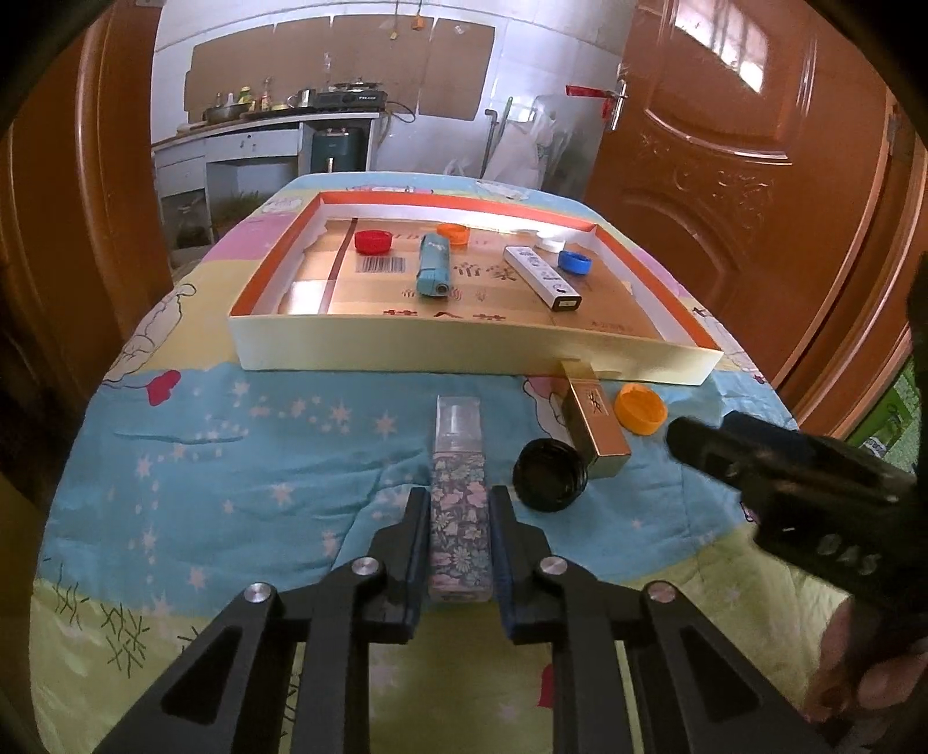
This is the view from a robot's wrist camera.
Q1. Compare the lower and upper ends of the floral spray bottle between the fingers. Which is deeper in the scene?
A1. the upper end

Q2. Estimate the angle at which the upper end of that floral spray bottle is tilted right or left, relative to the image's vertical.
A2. left by 1 degree

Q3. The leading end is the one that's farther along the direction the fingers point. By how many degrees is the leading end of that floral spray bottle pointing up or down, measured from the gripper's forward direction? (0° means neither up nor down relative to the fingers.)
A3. up by 29 degrees

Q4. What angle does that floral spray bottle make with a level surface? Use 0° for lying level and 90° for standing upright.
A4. 3 degrees

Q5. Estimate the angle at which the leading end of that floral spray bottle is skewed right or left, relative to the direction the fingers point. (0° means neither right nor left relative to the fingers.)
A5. 0 degrees

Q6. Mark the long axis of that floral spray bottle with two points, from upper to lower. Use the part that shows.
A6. (459, 395) and (461, 602)

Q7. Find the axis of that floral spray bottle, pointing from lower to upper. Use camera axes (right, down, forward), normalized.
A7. (-0.02, -0.65, 0.76)

